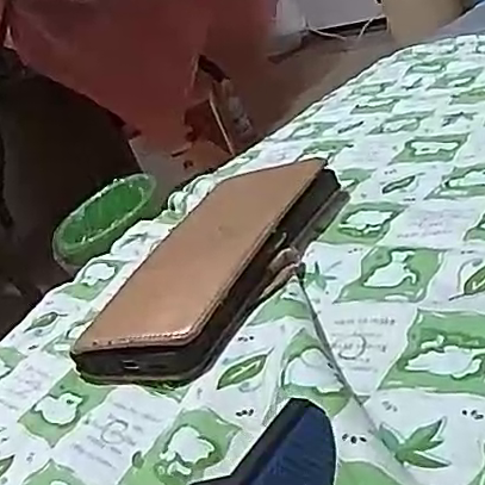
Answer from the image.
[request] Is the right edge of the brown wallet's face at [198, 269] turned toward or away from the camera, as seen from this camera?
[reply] Toward the camera
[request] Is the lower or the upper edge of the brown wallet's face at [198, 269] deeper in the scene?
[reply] The upper edge
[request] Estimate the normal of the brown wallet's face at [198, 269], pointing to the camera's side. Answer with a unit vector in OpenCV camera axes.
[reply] x=-0.40, y=-0.84, z=-0.37
